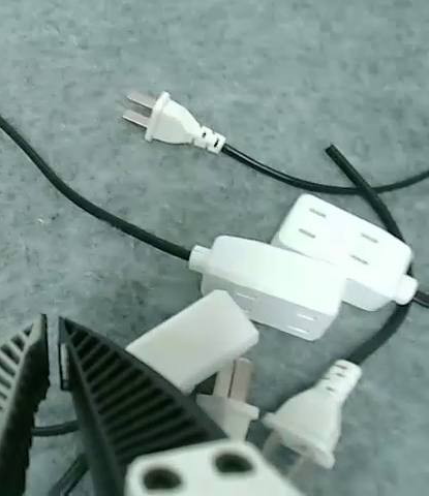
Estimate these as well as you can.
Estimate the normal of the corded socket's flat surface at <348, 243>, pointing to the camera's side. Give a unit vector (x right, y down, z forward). (0.22, -0.45, -0.87)
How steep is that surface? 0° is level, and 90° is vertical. 2°
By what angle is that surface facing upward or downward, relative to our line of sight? 30° up
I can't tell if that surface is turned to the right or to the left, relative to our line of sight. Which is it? Right
